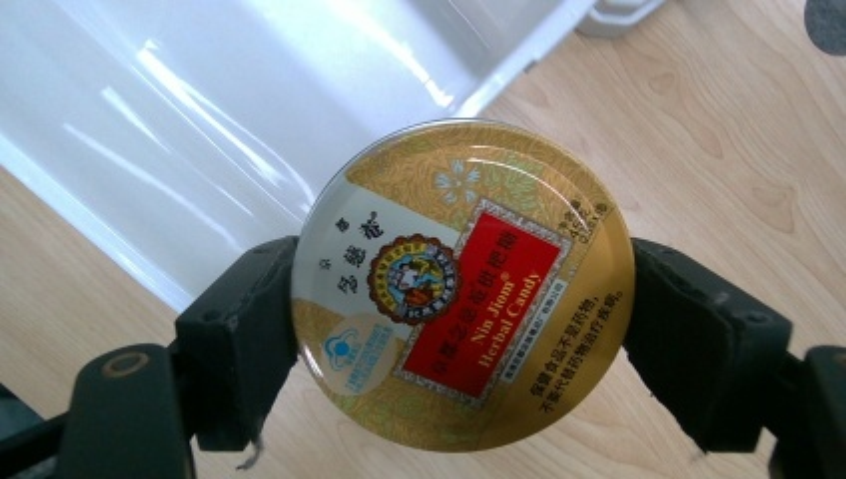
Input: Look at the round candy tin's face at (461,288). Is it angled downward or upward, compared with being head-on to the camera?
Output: down
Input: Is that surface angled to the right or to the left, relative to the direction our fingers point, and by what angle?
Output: right by 4°
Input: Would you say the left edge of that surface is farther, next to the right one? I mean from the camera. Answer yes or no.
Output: no
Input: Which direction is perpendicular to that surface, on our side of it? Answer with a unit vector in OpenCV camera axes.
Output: (0.07, 0.20, -0.98)
